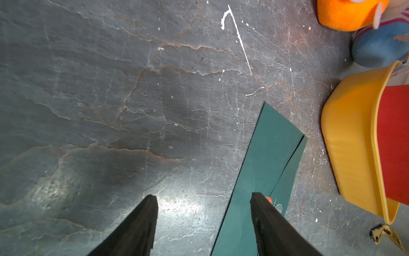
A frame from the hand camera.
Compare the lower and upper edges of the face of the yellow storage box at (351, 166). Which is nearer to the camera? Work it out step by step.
Normal (right, down, forward): [-0.77, 0.59, -0.24]
Result: upper

